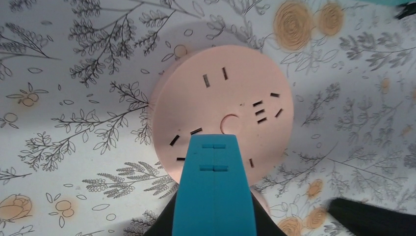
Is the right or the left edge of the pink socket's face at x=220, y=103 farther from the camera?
Right.
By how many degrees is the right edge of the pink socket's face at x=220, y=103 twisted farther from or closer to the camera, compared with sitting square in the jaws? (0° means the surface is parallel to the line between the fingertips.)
Farther by 20°.
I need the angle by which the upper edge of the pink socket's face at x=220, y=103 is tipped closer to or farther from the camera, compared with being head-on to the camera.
Closer by 10°.
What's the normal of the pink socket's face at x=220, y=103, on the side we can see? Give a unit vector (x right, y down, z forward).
[0.33, 0.22, -0.92]
